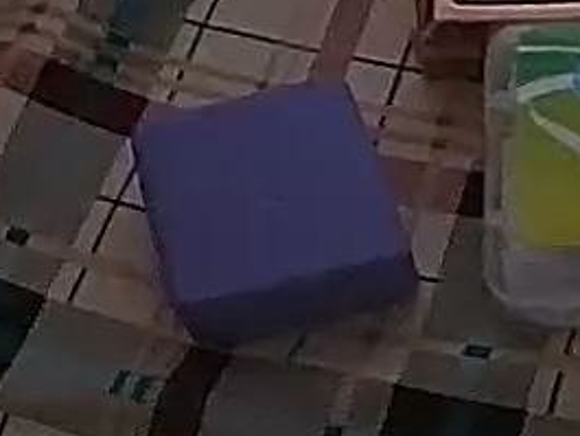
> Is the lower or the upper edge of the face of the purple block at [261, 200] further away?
Upper
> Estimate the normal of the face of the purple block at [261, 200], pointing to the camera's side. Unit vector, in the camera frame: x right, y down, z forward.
[-0.16, -0.44, -0.88]
